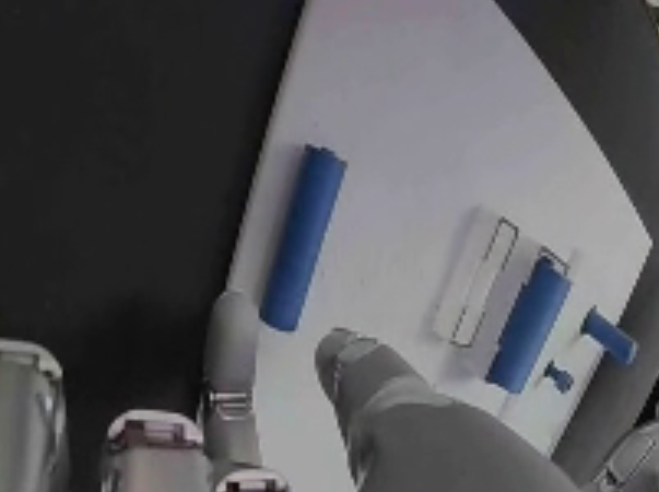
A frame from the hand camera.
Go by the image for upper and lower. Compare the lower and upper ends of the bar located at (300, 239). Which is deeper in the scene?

Lower.

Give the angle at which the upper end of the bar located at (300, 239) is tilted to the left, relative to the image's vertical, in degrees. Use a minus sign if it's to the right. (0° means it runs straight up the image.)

-16

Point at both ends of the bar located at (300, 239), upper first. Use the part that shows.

(327, 148) and (274, 329)

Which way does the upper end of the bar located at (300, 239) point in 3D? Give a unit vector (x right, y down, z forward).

[0.35, -0.93, -0.14]

